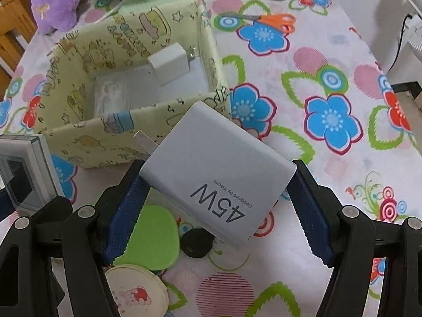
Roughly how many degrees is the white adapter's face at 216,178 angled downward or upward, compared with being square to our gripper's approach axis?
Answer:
38 degrees upward
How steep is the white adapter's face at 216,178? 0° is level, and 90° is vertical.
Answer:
10 degrees
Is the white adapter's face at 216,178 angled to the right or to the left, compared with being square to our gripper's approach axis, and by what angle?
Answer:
1 degree to the left
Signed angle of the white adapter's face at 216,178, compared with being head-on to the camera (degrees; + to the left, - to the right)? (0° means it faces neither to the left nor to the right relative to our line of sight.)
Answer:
1
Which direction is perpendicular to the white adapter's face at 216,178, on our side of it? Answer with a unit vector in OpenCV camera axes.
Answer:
x=-0.05, y=-0.17, z=-0.98
